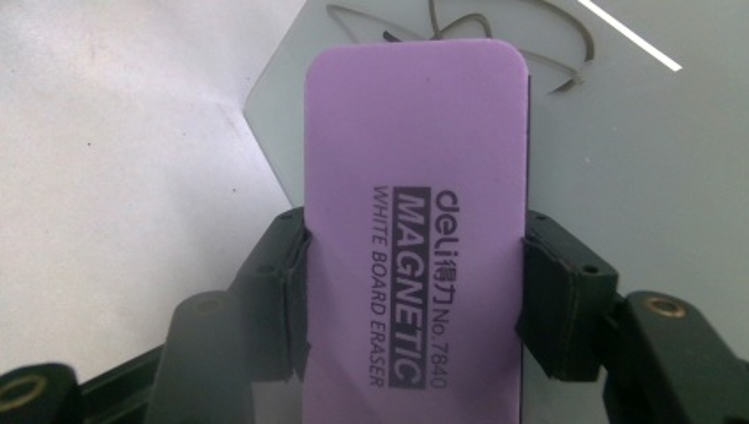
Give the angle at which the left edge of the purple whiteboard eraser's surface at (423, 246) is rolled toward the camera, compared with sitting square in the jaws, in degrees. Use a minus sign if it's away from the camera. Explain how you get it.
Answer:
Normal (right, down, forward): [-0.11, -0.01, -0.99]
Line between the fingertips: [1.00, 0.01, 0.01]
Result: -7
